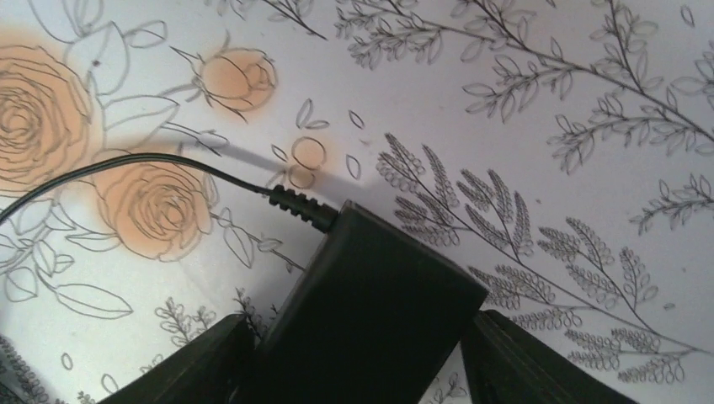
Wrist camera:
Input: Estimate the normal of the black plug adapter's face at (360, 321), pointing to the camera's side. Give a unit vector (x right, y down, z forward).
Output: (0.03, 0.12, -0.99)
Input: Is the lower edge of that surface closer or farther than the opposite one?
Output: Farther
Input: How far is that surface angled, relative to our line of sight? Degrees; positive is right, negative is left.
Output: 3
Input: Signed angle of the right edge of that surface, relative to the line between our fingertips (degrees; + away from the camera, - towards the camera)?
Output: 4
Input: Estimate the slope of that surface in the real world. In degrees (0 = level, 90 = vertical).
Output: 3 deg
